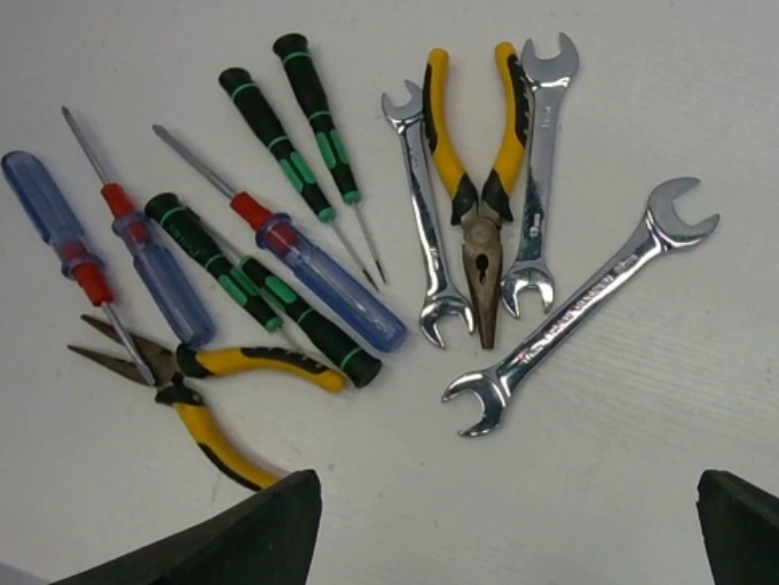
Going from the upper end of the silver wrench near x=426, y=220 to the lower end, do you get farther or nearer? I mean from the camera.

Nearer

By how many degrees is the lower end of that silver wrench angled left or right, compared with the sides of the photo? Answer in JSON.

{"direction": "right", "degrees": 12}

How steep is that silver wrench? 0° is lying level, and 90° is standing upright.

0°

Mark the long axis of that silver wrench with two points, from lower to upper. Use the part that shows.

x=452, y=344 and x=398, y=82

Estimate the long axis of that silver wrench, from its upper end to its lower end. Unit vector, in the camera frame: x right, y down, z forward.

(0.18, 0.95, -0.26)

